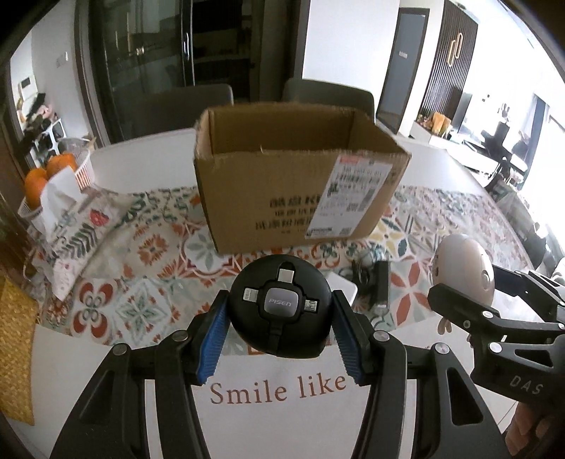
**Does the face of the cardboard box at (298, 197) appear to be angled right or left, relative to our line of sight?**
right

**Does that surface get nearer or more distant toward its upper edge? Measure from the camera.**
nearer

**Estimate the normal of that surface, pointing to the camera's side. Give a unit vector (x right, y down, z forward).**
x=0.20, y=0.77, z=-0.61

